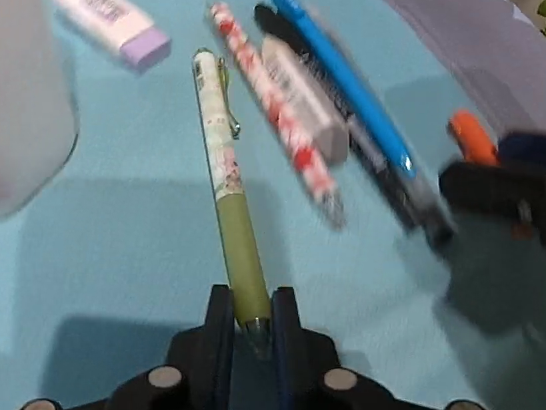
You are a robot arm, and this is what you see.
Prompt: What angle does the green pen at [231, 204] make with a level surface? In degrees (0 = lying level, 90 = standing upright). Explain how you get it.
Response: Ends: lower [260, 360]; upper [206, 48]
Axis, upper to lower (right, down, forward): (0.20, 0.86, -0.48)
Up: (0.15, -0.48, -0.87)
Result: 2°.

